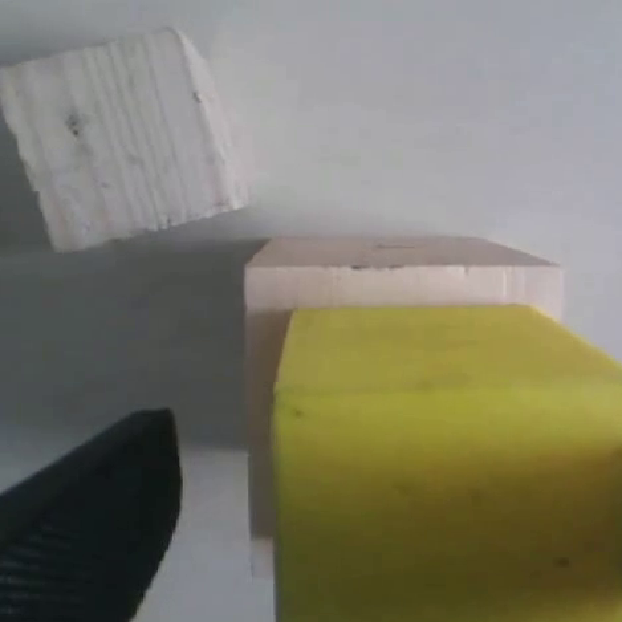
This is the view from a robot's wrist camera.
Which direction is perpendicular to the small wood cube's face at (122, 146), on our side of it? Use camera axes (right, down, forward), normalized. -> [-0.02, 0.19, -0.98]
